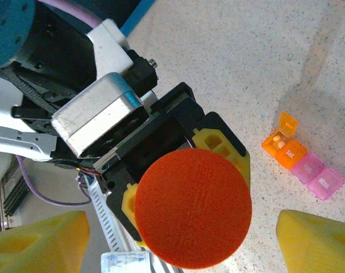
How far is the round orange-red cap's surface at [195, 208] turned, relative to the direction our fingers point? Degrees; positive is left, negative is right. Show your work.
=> Normal (right, down, forward): x=-0.06, y=-0.22, z=-0.98
Fingers: x=0.03, y=-0.43, z=0.90
Result: 1
